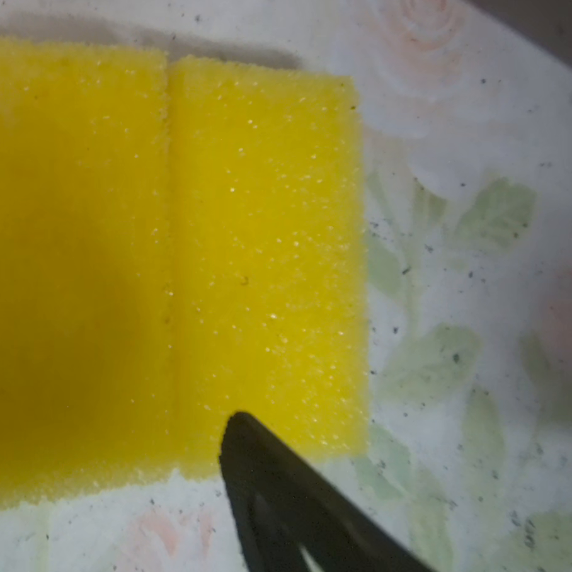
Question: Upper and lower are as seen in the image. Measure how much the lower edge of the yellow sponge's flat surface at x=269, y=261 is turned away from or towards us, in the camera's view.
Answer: 5° away.

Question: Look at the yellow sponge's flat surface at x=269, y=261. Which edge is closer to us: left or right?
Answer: Left.

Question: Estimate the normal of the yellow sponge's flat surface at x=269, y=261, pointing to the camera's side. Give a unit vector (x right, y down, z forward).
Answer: (0.71, 0.10, -0.69)

